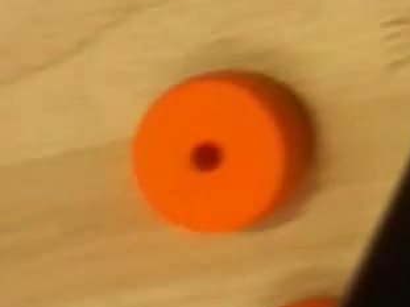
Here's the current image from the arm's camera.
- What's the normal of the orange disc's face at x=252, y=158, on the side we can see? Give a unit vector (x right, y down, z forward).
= [-0.51, 0.20, -0.84]
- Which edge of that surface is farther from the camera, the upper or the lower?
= The lower edge.
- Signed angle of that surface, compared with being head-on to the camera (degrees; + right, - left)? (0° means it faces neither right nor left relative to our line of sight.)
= -29
